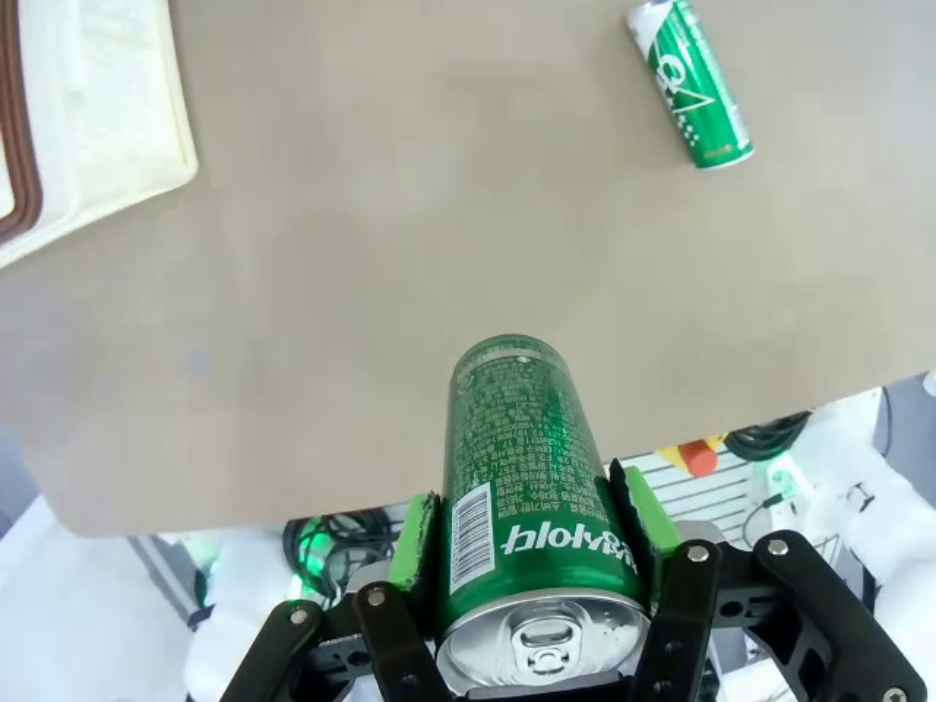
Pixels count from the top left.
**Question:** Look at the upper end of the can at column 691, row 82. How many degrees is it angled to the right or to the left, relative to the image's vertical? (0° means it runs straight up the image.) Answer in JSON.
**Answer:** {"direction": "left", "degrees": 27}

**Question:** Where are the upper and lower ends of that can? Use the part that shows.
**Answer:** column 647, row 1 and column 729, row 166

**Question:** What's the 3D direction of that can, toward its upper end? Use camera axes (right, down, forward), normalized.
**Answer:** [-0.52, -0.79, -0.34]

